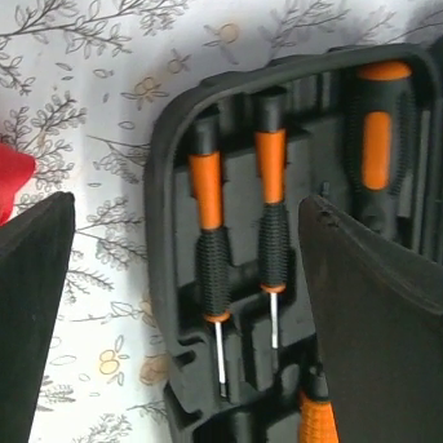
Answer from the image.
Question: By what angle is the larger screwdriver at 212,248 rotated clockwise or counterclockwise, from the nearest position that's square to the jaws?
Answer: 5 degrees CCW

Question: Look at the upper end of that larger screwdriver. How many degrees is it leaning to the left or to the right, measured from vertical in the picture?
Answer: 4 degrees left

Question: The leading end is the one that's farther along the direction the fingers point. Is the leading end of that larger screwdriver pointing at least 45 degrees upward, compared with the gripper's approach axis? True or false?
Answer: true

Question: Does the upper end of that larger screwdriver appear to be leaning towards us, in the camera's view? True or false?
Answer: true

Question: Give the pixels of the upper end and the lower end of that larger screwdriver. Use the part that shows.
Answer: 202,113 and 223,397

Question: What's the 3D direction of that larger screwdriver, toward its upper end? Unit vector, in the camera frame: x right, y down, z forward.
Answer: (-0.06, -0.87, -0.50)

